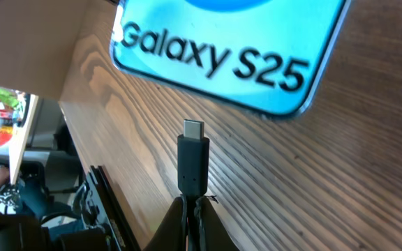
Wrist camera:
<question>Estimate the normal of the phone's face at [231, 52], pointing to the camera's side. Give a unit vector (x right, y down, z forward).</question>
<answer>(-0.35, 0.05, -0.94)</answer>
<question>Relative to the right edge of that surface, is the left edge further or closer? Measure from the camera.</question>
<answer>Further</answer>
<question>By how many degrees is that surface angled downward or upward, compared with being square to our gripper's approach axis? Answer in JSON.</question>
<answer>{"direction": "up", "degrees": 22}</answer>
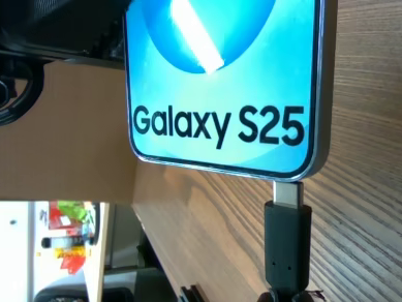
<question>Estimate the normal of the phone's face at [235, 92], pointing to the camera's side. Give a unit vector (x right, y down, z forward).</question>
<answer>(-0.73, 0.07, -0.68)</answer>
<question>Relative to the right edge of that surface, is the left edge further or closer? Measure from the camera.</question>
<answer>Further</answer>
